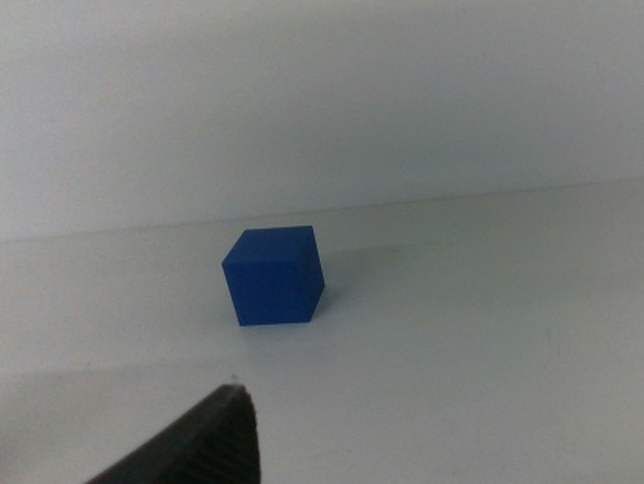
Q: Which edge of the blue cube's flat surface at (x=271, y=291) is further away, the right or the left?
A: left
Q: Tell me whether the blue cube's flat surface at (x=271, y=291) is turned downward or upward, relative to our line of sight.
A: down
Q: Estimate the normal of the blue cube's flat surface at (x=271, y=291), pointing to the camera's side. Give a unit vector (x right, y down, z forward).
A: [-0.12, 0.52, -0.85]
